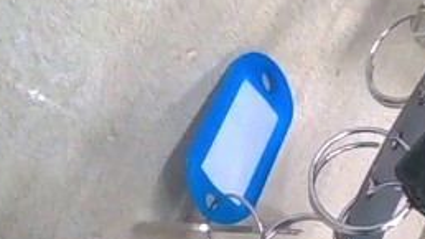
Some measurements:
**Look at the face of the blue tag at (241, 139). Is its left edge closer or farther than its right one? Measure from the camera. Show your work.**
Normal (right, down, forward): [0.57, 0.12, -0.82]
Result: Closer

